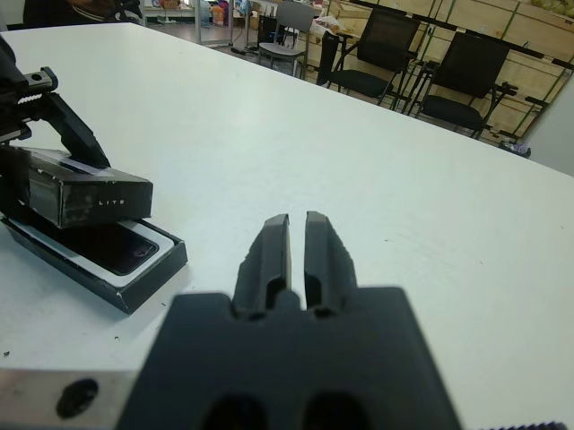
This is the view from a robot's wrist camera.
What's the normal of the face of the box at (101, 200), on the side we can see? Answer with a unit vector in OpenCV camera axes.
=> x=0.85, y=0.32, z=-0.42
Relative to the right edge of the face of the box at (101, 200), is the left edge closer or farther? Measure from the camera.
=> closer
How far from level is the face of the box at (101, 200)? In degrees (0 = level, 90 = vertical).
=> 82°
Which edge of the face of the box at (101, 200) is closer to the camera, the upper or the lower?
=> the upper edge
